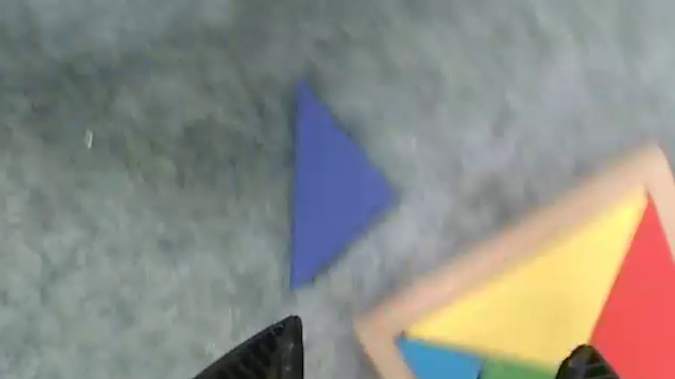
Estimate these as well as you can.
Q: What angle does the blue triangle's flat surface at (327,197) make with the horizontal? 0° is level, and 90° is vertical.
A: 1°.
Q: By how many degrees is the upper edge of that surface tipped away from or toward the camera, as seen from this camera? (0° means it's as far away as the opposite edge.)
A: Toward by 7°.
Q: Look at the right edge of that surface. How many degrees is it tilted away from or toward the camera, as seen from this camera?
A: Away by 4°.
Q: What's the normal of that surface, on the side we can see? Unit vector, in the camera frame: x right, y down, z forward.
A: (0.09, 0.11, -0.99)
